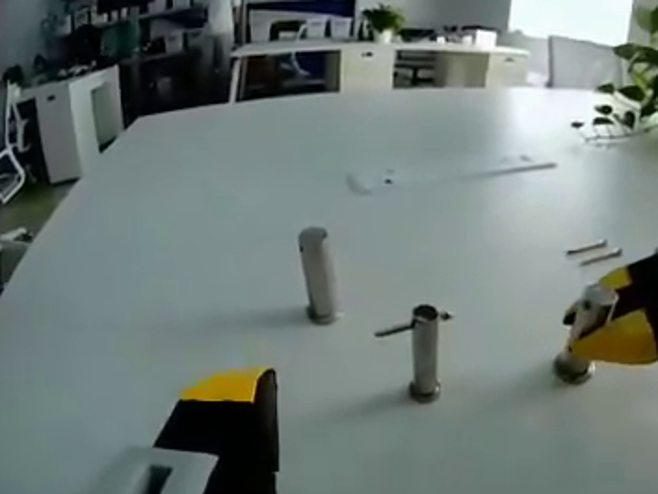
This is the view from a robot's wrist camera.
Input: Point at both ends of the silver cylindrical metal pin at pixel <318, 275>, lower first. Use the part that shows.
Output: <326, 323> and <312, 227>
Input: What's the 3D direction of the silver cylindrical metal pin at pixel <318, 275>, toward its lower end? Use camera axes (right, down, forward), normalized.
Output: (0.09, 0.86, 0.51)
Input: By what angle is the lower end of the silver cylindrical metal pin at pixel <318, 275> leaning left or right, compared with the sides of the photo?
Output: 8 deg right
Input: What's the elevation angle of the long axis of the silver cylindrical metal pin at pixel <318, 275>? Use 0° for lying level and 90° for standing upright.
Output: 88 deg
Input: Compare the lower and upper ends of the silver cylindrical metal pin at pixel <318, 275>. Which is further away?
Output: Lower
